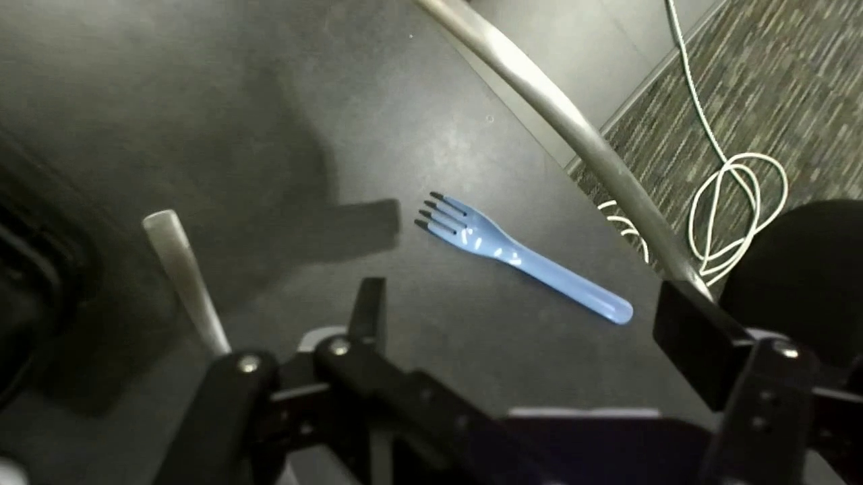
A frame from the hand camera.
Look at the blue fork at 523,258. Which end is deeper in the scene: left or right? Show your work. Ends: right 631,317; left 423,204
Axis, left to right (right, down, forward): (0.85, 0.44, 0.29)
Result: Right.
